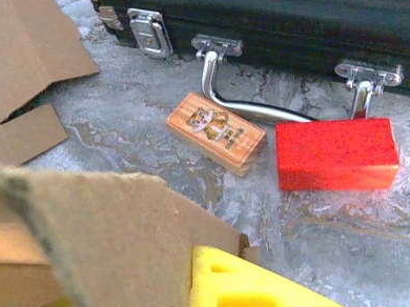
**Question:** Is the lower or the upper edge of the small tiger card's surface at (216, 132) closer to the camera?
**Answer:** The lower edge

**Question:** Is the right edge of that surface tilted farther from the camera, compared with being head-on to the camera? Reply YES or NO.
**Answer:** NO

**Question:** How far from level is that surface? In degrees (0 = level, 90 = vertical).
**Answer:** 3°

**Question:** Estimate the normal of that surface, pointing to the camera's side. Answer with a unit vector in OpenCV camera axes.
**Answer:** x=-0.18, y=-0.45, z=-0.87

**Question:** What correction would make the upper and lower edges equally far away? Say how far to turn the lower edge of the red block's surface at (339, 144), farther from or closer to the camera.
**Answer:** Turn it 28° farther from the camera

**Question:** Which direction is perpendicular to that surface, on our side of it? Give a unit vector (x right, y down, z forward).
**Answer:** x=-0.18, y=-0.44, z=-0.88

